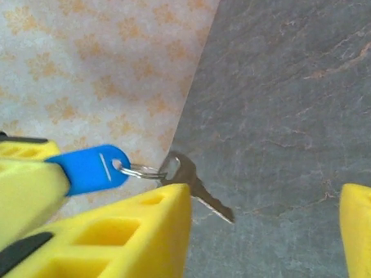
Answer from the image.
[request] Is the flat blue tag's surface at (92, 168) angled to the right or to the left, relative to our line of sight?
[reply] left
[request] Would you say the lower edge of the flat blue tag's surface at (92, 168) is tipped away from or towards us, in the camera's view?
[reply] away
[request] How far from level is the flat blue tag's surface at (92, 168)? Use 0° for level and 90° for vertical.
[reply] 55°
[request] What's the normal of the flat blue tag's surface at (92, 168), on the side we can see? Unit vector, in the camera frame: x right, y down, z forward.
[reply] [-0.31, 0.36, -0.88]
